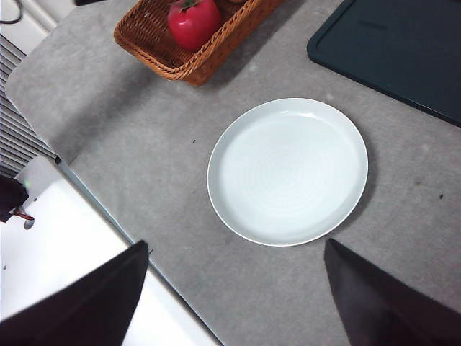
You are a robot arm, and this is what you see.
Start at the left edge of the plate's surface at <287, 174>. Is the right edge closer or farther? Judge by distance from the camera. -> closer
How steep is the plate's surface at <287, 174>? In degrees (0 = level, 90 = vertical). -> 1°
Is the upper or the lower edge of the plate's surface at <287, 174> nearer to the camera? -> the lower edge
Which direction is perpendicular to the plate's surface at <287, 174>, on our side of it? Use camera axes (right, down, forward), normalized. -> (-0.35, -0.37, -0.86)
